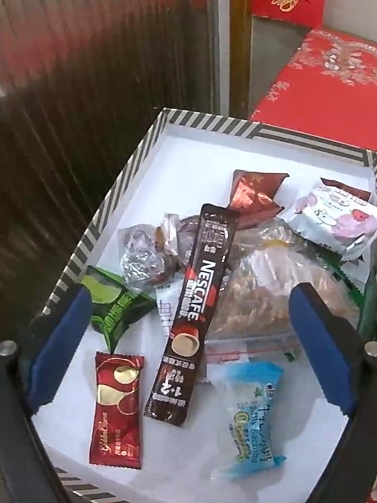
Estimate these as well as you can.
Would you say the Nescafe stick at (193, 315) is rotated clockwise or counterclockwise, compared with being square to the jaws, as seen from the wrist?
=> Clockwise.
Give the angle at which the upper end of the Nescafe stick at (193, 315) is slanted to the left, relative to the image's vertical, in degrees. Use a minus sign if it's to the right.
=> -16
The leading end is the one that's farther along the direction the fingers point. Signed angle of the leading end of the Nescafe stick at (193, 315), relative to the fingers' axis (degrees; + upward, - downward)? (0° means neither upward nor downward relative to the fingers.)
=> 57
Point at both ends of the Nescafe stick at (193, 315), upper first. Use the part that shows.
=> (223, 206) and (160, 422)
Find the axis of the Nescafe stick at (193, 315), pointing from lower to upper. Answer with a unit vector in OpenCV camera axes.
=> [0.28, -0.95, 0.16]
